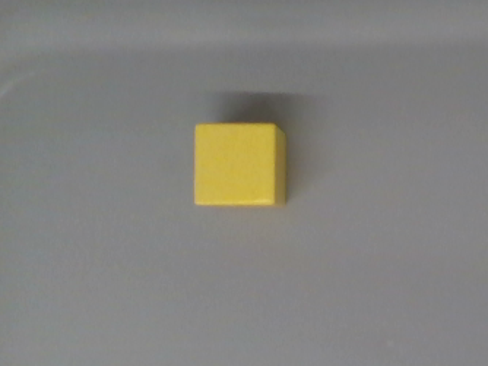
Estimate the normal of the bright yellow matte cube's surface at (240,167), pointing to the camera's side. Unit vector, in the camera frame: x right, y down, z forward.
[-0.17, -0.10, -0.98]
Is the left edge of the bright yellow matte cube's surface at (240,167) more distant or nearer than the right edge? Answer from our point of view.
More distant.
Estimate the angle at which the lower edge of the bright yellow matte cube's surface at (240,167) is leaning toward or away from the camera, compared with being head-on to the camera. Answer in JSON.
{"direction": "toward", "degrees": 7}
